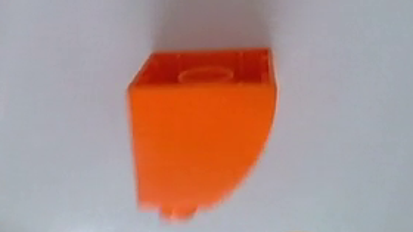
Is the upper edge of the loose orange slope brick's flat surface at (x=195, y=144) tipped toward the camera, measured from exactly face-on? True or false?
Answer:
True.
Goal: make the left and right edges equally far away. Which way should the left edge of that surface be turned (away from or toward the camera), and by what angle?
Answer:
Turn it 6 degrees toward the camera.
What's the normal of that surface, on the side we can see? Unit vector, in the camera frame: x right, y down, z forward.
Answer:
x=-0.07, y=0.36, z=-0.93
